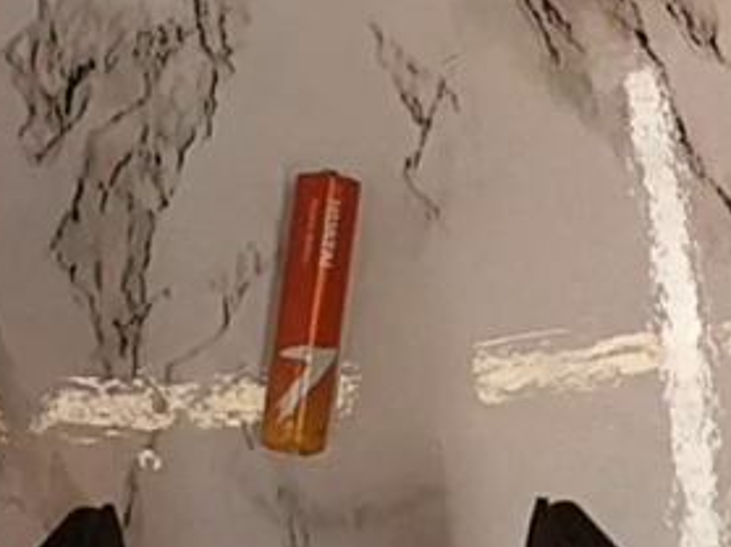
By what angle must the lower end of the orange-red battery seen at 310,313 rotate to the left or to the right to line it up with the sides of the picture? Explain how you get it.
Ends: lower 293,454; upper 327,172
Result: turn it right by 7°
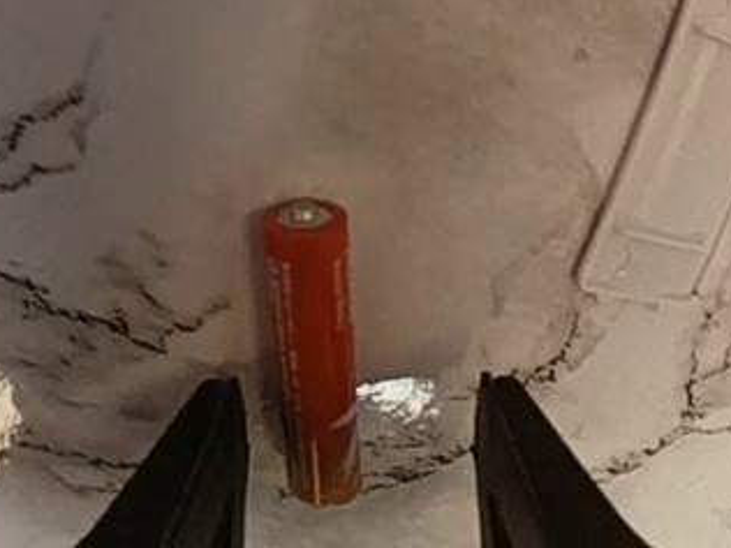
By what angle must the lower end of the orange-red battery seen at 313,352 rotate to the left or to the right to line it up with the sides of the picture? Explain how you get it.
Ends: lower 323,505; upper 305,199
Result: turn it left by 3°
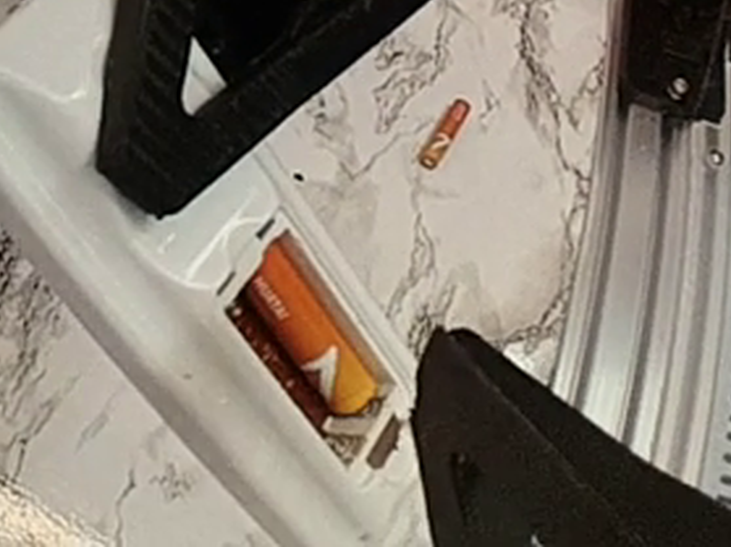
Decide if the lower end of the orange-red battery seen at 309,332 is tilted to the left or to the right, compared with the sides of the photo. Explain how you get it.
Ends: lower 364,409; upper 254,256
Result: right
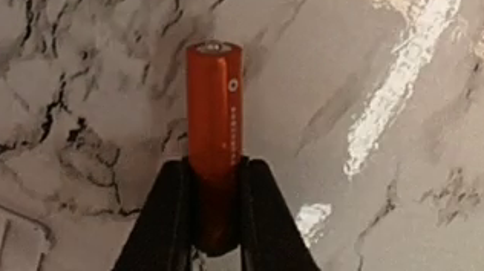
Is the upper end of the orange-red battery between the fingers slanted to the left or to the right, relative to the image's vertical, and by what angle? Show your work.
Ends: upper 214,42; lower 213,254
Result: 0°
